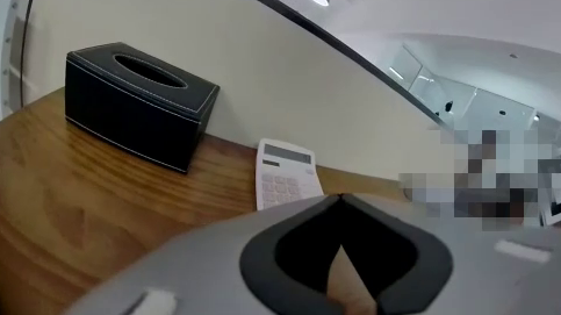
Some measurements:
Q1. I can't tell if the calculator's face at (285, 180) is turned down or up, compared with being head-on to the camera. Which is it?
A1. up

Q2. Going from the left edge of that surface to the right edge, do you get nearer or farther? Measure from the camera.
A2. farther

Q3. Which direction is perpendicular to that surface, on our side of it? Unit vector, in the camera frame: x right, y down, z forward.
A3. (0.40, -0.64, -0.66)

